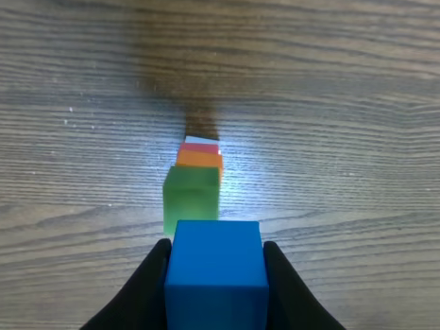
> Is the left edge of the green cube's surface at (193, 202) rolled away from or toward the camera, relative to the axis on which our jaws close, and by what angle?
3 degrees toward the camera.
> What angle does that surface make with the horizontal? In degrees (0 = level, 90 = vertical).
6 degrees.
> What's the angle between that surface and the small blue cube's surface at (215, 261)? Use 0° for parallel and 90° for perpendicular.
75 degrees.
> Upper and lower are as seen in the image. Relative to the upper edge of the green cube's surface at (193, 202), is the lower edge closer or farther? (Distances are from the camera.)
Farther.
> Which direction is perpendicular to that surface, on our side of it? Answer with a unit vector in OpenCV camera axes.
[0.06, 0.21, -0.98]
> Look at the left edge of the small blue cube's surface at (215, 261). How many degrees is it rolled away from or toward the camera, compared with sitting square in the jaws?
0 degrees.
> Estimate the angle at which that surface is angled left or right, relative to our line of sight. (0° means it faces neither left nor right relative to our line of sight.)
1 degree right.
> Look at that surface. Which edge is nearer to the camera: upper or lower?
The lower edge.
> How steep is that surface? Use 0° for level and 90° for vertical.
81 degrees.
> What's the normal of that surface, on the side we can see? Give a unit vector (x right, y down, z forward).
[0.02, -0.89, -0.45]
